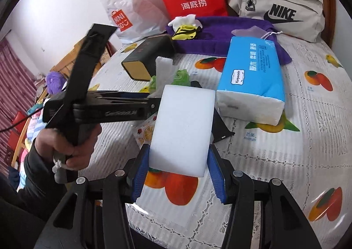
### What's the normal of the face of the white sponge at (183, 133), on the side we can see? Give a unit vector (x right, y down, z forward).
(-0.14, -0.25, -0.96)

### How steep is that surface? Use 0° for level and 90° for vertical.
19°.

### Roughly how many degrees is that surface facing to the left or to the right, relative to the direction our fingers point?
9° left.

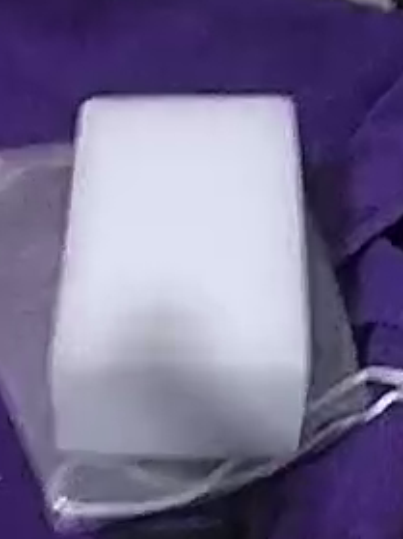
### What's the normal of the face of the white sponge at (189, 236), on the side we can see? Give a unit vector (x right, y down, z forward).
(0.01, -0.65, -0.76)

